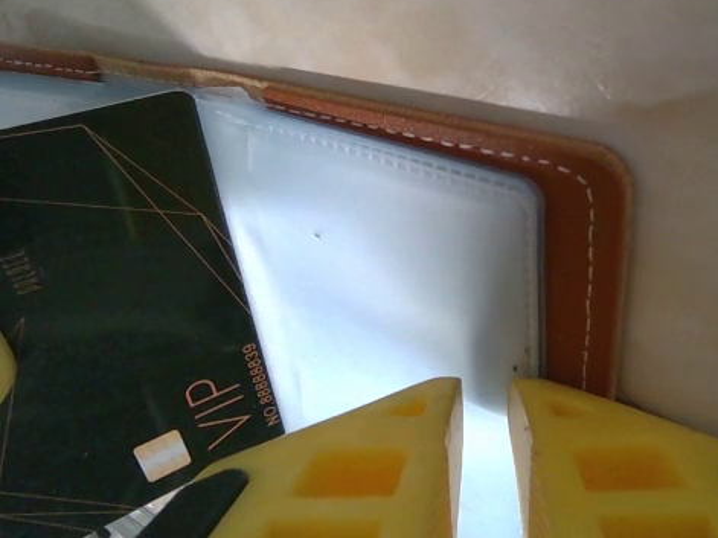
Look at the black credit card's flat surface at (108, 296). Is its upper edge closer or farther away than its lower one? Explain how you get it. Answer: Normal (right, down, forward): x=0.37, y=0.37, z=-0.85
Result: closer
